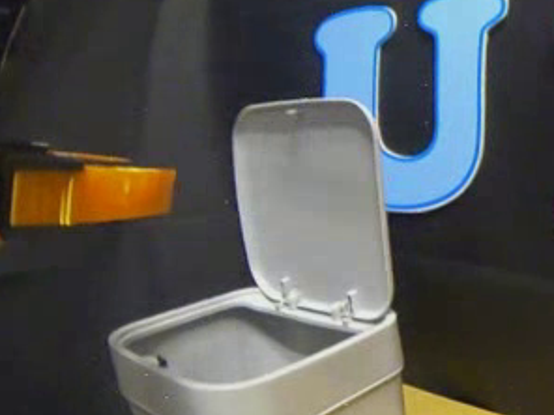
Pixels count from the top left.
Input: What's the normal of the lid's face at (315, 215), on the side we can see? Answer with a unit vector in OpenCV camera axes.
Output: [-0.79, 0.19, -0.58]
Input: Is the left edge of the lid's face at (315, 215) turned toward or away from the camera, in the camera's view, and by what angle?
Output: away from the camera by 50 degrees
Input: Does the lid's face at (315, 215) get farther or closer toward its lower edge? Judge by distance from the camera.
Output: farther
